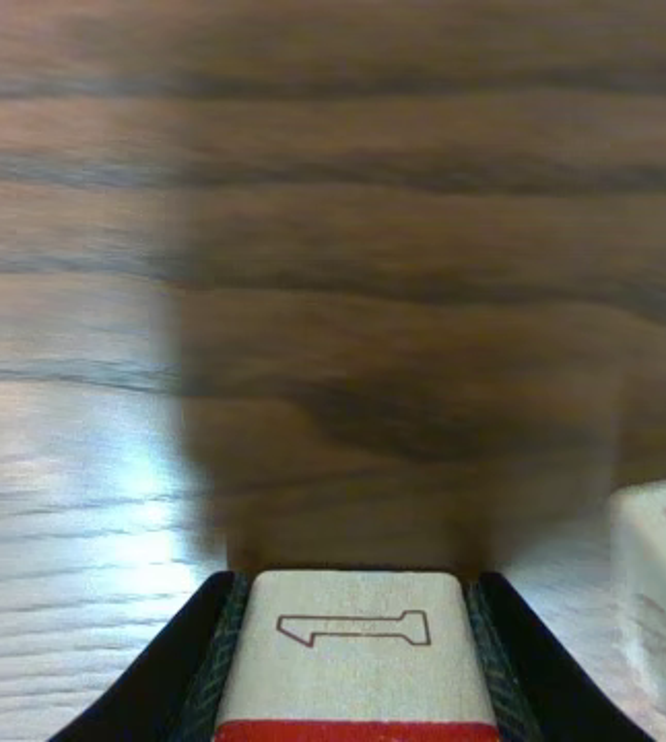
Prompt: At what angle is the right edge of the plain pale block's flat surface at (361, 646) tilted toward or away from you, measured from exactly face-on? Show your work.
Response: Normal (right, down, forward): (0.00, -0.94, -0.34)
Result: Away by 1°

